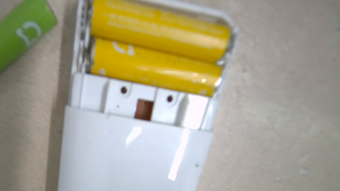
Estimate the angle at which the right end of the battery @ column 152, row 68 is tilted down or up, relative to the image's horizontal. Down by 13 deg.
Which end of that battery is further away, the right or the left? The right end.
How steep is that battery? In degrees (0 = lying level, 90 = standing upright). 1 deg.
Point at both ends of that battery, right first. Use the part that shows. column 219, row 83 and column 90, row 54
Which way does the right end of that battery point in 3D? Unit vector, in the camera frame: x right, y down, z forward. x=0.91, y=0.23, z=0.35
